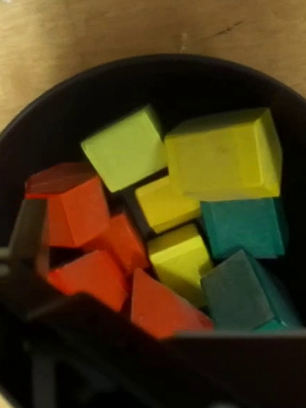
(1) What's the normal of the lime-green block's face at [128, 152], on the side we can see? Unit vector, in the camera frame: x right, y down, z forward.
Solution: x=0.09, y=0.33, z=-0.94
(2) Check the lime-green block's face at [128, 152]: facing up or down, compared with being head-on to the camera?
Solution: Down.
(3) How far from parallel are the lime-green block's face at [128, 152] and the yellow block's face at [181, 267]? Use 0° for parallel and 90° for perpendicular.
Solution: 7 degrees.
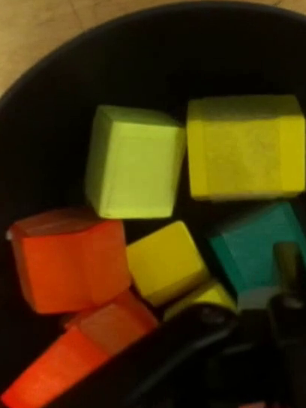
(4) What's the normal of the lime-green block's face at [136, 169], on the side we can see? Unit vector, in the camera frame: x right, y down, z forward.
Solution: x=0.27, y=0.34, z=-0.90
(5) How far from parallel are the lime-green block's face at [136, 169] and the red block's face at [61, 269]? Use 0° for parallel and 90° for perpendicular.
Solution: 14 degrees.
